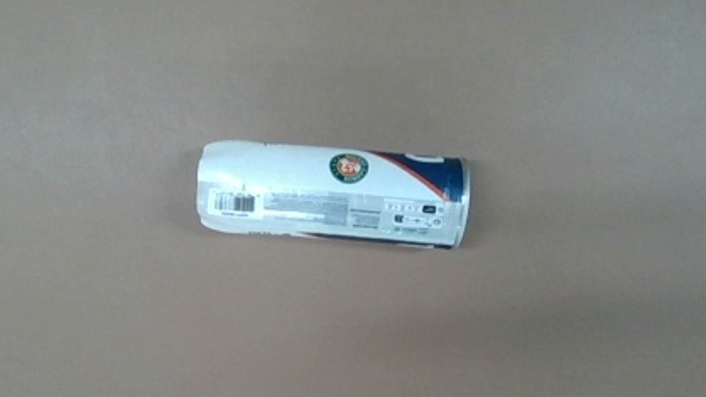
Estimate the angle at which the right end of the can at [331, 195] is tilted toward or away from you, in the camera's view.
0 degrees

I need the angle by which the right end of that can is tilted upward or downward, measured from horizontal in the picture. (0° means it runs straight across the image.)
7 degrees down

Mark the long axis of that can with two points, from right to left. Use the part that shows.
[468, 212] and [197, 179]

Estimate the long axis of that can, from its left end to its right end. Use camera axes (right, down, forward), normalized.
(0.99, 0.13, 0.04)

